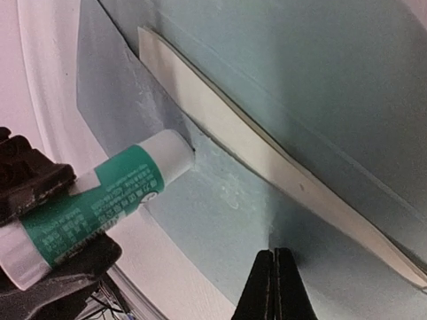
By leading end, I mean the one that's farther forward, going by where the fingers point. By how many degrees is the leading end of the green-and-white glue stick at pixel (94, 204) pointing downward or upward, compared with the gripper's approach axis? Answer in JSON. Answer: {"direction": "down", "degrees": 1}
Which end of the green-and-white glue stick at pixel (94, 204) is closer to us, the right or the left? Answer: left
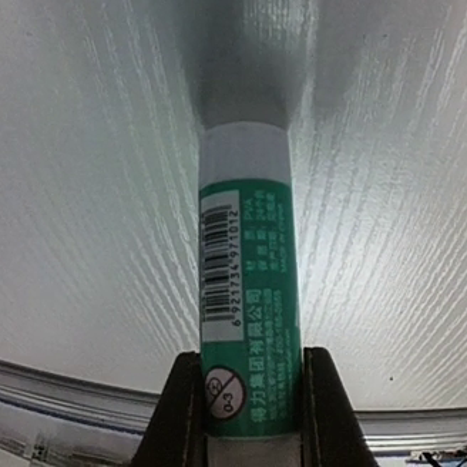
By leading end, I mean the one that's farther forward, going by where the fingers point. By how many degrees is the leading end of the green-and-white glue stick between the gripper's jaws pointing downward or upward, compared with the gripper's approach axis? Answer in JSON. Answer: {"direction": "up", "degrees": 39}
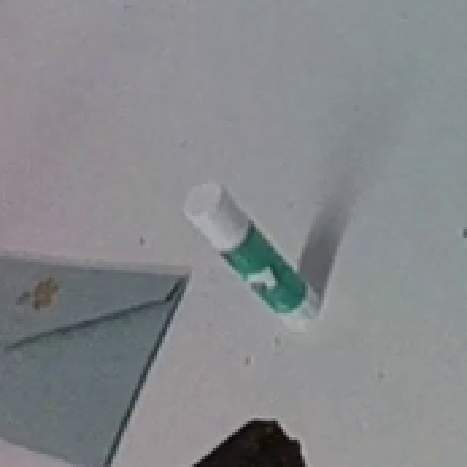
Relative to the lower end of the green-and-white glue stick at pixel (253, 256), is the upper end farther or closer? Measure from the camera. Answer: closer
